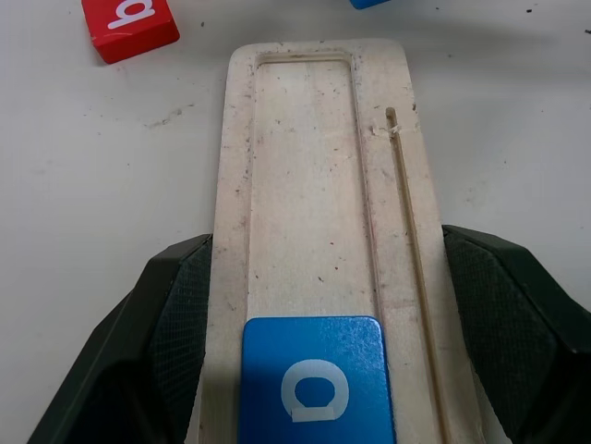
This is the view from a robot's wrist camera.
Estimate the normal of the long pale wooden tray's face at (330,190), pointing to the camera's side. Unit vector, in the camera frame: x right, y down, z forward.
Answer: (-0.07, -0.39, -0.92)
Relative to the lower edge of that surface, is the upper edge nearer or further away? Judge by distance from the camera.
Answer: further away
